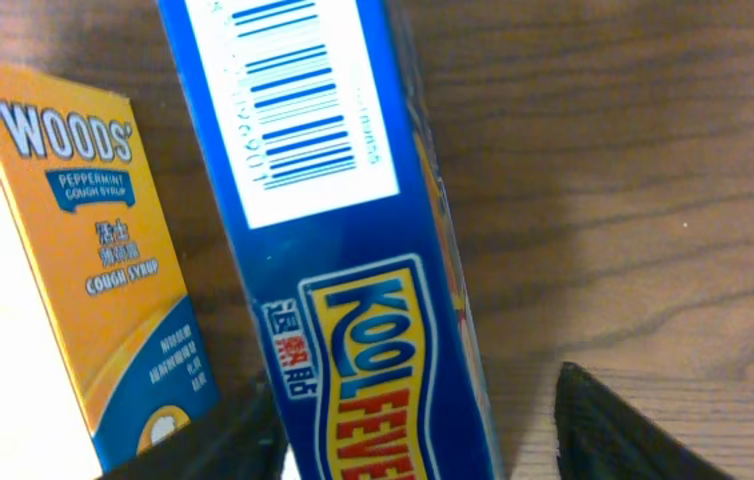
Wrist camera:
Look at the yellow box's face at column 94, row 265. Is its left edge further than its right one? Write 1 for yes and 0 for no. 0
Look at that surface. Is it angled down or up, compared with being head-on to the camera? Up.
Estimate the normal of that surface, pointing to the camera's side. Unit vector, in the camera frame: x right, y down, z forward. (0.96, -0.22, -0.15)
